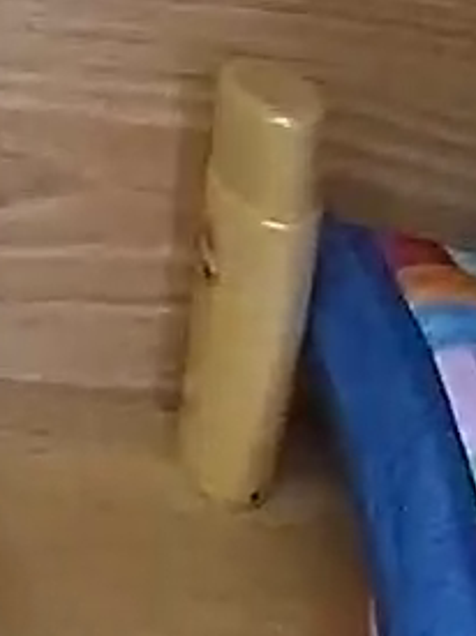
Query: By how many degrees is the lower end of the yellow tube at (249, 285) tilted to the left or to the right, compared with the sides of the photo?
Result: To the left by 6°
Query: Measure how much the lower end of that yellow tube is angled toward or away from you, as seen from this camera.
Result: Away from me by 25°
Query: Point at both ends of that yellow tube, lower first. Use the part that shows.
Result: (218, 506) and (264, 63)
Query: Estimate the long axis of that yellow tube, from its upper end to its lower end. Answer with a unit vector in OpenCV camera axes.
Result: [-0.14, 0.89, 0.44]
